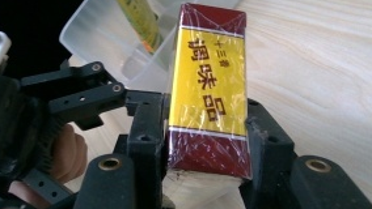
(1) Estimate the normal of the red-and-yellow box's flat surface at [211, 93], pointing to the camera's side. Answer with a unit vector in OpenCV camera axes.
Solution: x=0.14, y=-0.41, z=-0.90
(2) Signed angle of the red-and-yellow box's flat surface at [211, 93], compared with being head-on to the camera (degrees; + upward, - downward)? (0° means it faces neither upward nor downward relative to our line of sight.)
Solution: 27
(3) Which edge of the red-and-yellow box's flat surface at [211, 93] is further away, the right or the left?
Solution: right
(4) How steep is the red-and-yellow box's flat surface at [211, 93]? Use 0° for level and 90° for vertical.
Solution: 44 deg
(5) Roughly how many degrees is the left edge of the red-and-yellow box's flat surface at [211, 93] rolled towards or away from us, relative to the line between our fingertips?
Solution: 5 deg towards
